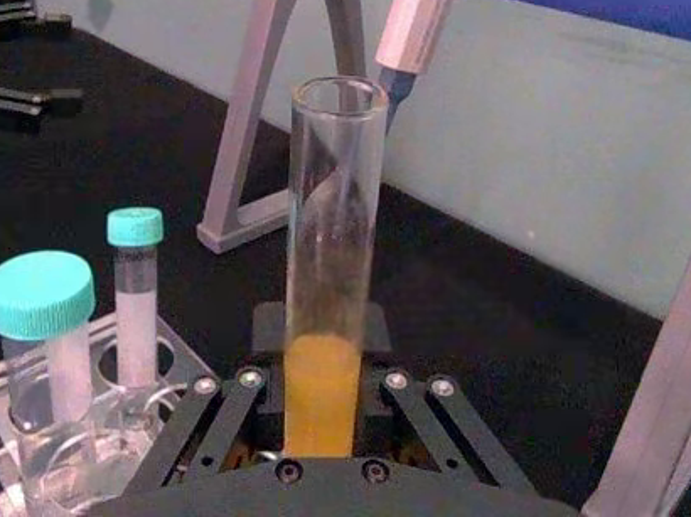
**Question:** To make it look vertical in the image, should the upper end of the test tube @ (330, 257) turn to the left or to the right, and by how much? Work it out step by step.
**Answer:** Ends: upper (341, 77); lower (316, 457)
Result: Turn it to the left by 4°

